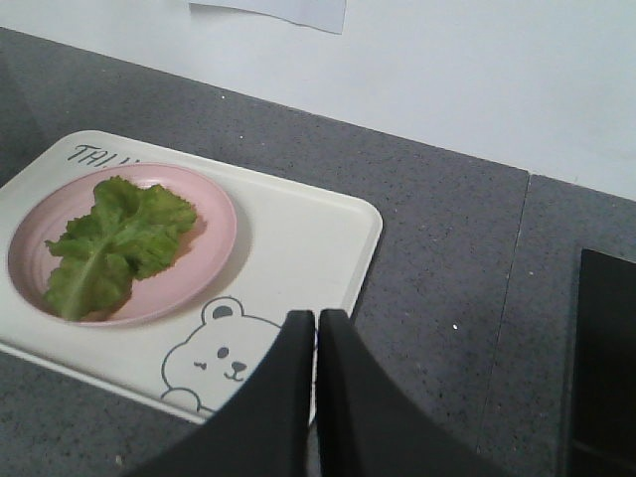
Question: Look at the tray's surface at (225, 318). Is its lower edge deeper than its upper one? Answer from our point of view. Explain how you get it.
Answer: Normal (right, down, forward): [0.08, -0.64, -0.76]
Result: no

